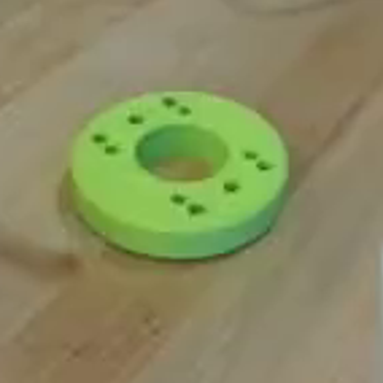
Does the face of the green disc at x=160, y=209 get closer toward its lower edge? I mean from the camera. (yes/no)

Yes

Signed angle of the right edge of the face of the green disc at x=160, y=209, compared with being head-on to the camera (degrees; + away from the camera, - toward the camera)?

0

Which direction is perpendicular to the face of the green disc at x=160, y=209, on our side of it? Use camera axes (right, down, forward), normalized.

x=0.02, y=-0.73, z=-0.68

